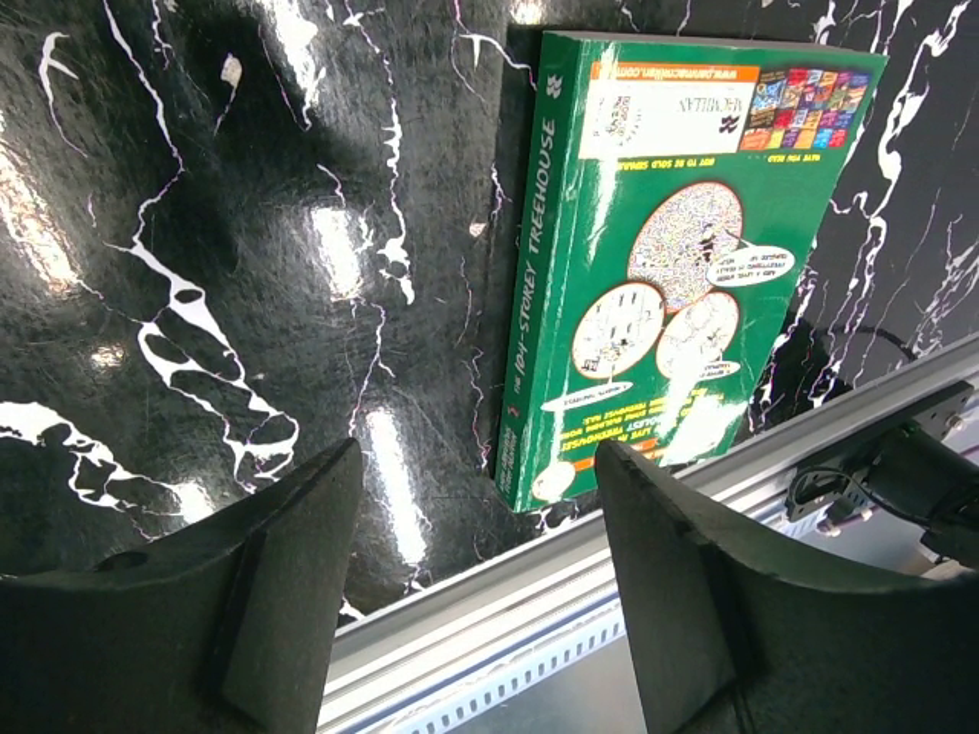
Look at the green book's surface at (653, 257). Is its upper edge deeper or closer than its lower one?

Closer.

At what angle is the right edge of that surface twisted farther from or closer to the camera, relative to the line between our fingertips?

Farther by 24 degrees.

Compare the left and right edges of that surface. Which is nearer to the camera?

Left.

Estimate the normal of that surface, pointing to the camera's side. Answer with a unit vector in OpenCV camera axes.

[0.40, 0.54, -0.74]

